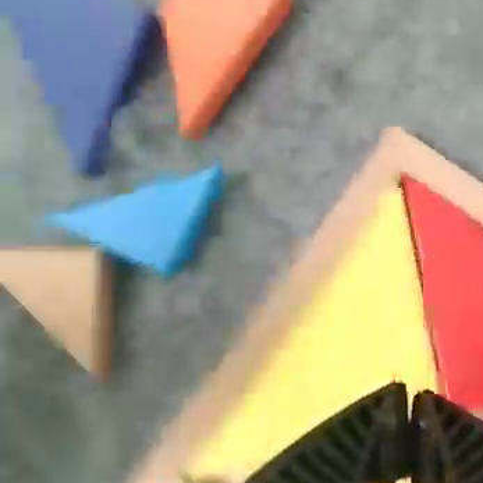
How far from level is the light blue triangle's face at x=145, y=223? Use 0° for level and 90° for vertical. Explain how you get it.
Normal (right, down, forward): (-0.24, -0.19, -0.95)
Up: (-0.24, -0.19, -0.95)
Result: 0 degrees
